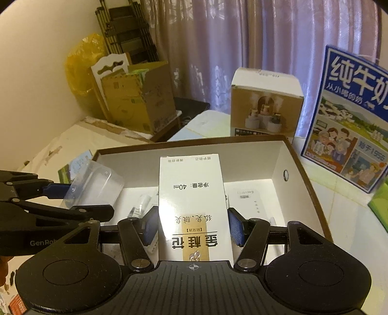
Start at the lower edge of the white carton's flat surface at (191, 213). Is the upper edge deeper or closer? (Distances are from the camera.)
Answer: Deeper
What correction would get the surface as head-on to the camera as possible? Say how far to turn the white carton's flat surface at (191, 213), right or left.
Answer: Turn it 3 deg right
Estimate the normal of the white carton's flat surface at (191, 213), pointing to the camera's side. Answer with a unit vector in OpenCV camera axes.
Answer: (-0.03, -0.57, -0.82)
